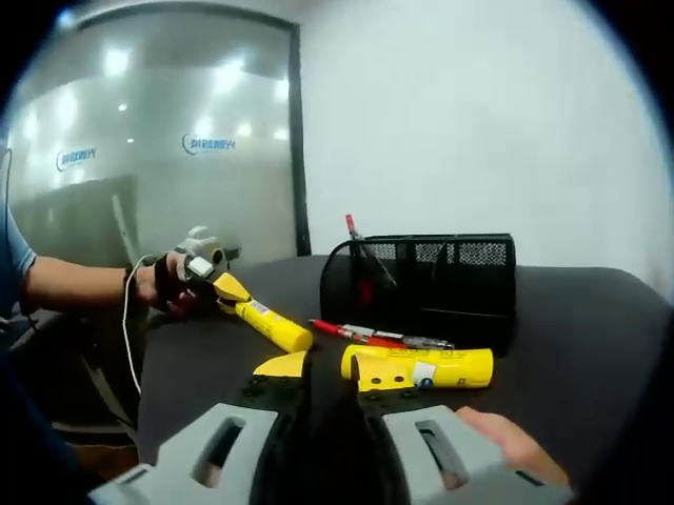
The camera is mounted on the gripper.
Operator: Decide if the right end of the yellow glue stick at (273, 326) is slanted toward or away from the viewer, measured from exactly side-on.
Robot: Toward.
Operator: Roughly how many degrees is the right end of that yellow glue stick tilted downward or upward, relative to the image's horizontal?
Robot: Down by 33 degrees.
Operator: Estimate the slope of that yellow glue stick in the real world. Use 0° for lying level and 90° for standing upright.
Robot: 8 degrees.
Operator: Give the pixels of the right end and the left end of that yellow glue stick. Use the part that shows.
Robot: (309, 348) and (238, 301)
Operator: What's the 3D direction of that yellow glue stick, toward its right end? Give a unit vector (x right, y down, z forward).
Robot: x=0.77, y=0.14, z=-0.62
